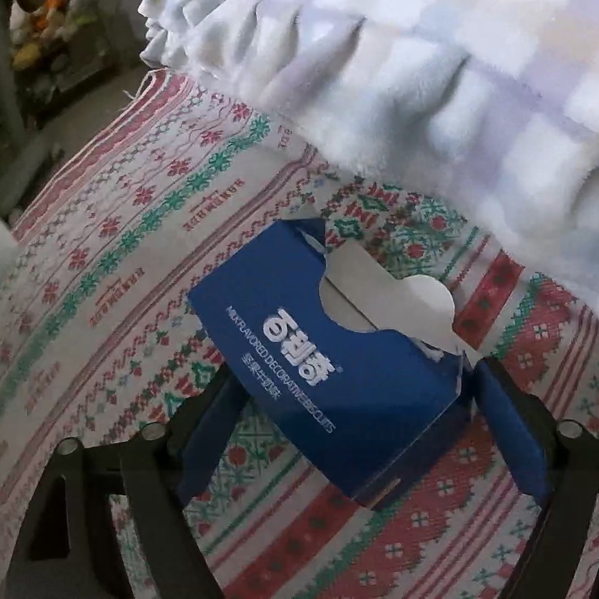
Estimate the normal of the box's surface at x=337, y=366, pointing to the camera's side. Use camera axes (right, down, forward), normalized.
x=-0.20, y=-0.41, z=-0.89
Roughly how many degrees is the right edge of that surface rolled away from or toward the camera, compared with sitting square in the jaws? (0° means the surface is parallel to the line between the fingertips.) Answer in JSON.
{"direction": "toward", "degrees": 2}
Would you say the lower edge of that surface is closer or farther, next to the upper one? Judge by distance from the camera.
Closer
